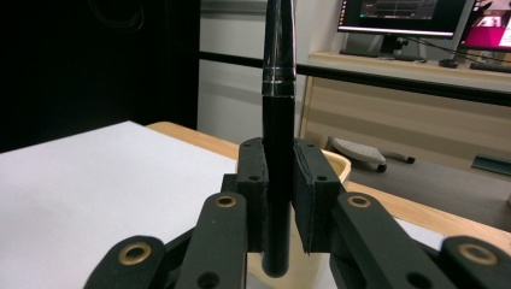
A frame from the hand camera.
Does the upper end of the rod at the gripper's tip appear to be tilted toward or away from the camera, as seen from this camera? Toward.
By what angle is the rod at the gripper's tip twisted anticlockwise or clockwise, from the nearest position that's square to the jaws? 1 deg anticlockwise.
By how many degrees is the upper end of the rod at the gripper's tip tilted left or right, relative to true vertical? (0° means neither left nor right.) 6 deg left.
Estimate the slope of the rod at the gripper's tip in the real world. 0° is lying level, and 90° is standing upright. 75 deg.
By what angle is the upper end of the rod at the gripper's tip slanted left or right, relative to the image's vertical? 0 deg.
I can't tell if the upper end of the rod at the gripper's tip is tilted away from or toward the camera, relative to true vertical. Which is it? Away.
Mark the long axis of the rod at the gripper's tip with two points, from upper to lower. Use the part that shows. (279, 0) and (279, 276)
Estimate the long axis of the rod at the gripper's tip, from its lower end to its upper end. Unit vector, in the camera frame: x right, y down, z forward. x=-0.01, y=-0.99, z=-0.14
